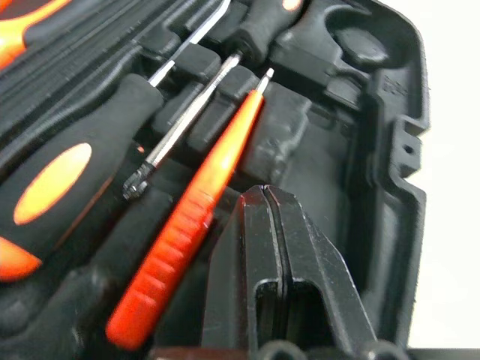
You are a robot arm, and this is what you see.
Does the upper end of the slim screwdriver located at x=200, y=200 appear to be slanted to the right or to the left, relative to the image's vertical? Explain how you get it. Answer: Ends: upper x=272, y=69; lower x=120, y=346
Result: right
